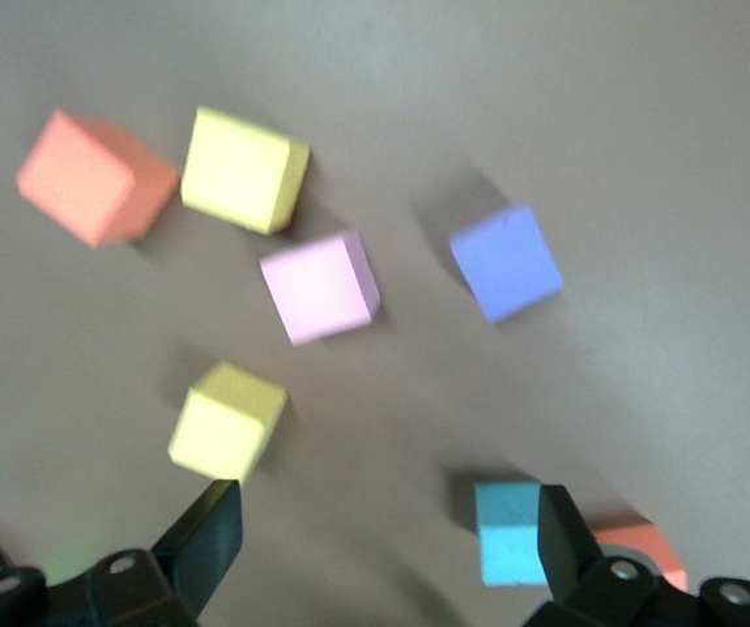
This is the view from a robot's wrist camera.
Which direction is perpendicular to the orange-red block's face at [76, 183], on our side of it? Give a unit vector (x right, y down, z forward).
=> (-0.11, 0.28, -0.95)
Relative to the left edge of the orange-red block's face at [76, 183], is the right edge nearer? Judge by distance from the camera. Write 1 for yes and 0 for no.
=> 1
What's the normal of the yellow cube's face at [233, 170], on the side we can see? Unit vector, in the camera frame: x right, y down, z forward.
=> (-0.10, 0.27, -0.96)
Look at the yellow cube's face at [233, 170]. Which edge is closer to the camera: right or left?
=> right
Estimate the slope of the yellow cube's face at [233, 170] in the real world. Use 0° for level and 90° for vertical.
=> 1°
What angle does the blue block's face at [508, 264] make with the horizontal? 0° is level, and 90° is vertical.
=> 1°
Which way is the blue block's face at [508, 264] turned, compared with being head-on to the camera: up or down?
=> down
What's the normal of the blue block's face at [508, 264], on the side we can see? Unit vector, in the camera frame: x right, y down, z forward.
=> (-0.09, 0.27, -0.96)
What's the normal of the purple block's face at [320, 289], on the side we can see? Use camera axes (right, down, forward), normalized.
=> (-0.10, 0.26, -0.96)
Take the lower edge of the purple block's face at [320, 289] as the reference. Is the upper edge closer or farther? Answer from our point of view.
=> closer
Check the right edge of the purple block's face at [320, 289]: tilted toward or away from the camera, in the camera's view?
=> toward
